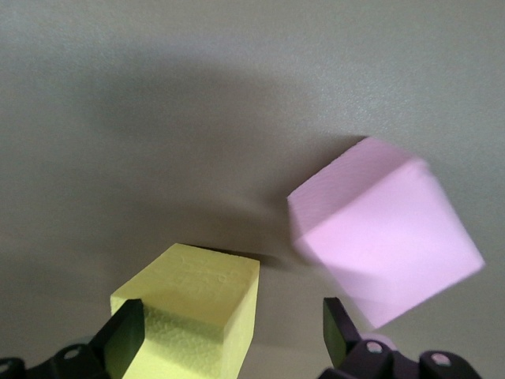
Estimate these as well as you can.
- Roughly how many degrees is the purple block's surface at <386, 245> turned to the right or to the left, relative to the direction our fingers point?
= 2° left.
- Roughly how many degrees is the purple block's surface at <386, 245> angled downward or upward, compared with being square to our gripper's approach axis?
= 10° down.
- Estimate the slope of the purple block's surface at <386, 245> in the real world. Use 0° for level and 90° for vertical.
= 1°.
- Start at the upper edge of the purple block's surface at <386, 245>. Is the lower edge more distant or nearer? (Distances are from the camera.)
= More distant.
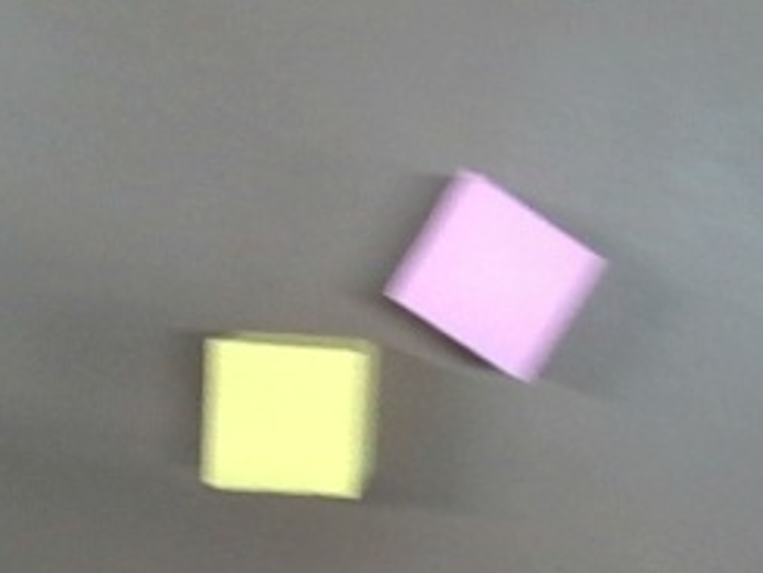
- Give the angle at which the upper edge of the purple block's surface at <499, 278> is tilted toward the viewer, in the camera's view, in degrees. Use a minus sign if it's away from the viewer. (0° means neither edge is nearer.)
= 1
